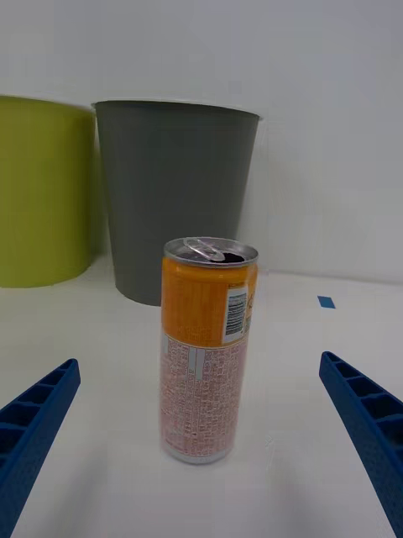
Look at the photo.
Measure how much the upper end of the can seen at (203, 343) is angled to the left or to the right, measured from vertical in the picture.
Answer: 3 degrees to the right.
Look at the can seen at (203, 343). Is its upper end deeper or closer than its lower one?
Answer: Closer.
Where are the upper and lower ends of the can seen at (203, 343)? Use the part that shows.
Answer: (209, 237) and (196, 463)
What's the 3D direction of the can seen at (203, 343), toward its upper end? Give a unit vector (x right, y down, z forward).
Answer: (0.05, -0.94, -0.33)
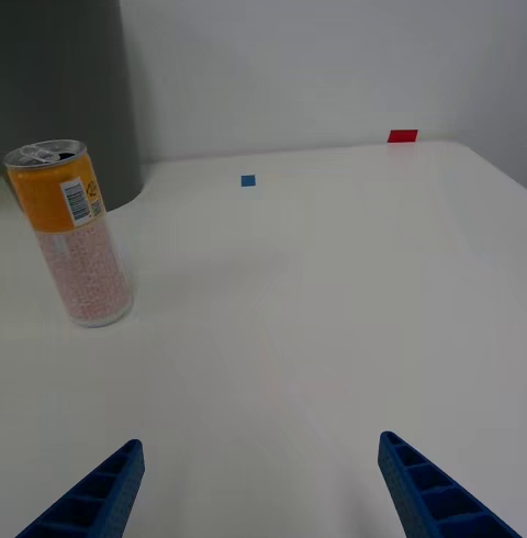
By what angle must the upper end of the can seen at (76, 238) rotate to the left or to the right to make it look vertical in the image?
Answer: Turn it 20 degrees to the right.
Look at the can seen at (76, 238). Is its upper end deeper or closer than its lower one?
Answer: Closer.
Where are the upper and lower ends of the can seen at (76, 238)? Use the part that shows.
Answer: (42, 141) and (108, 324)
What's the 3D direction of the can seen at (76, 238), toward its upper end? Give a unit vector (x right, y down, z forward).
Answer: (-0.05, -0.84, -0.54)
